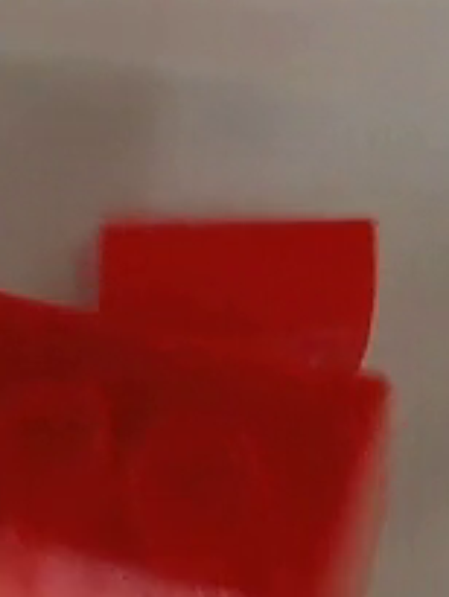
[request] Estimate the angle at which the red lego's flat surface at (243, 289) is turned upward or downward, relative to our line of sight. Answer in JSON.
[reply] {"direction": "up", "degrees": 6}
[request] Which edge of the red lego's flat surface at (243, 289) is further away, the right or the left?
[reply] the right edge
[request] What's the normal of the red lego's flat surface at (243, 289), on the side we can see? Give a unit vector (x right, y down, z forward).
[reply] [0.17, -0.09, -0.98]
